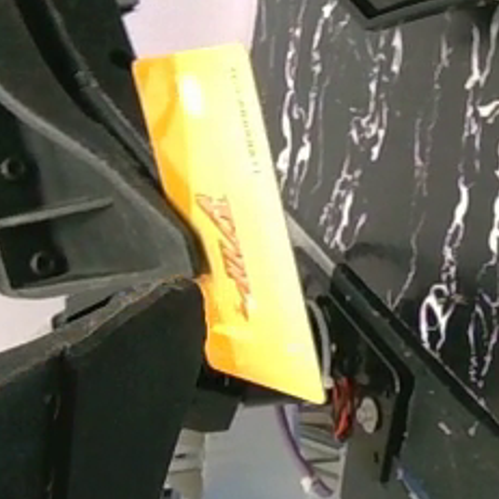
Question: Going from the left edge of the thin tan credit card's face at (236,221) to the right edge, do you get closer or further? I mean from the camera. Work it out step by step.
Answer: Normal (right, down, forward): (-0.82, 0.30, -0.48)
Result: Closer.

